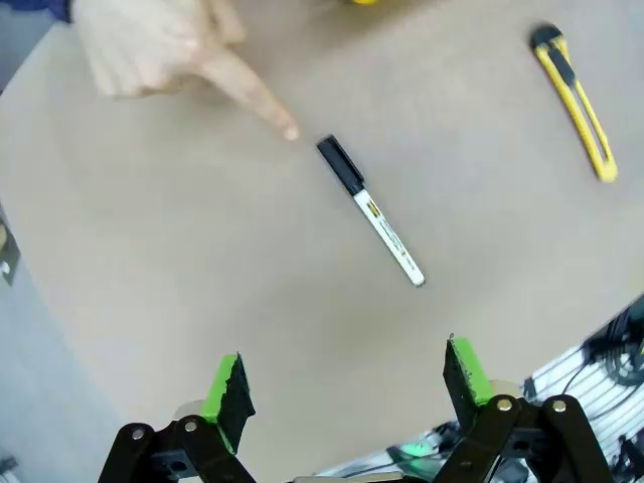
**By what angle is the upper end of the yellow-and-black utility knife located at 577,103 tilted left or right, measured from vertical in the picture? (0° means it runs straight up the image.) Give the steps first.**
Ends: upper 535,28; lower 610,182
Result: 26° left

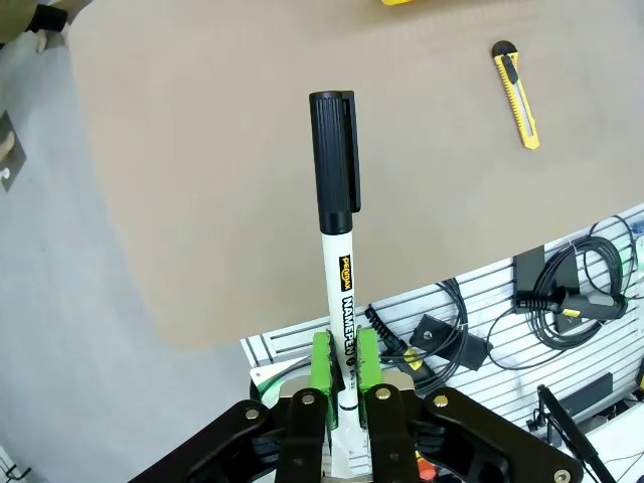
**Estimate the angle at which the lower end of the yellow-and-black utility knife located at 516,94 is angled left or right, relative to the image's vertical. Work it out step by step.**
Ends: lower 532,149; upper 498,41
Result: 18° right

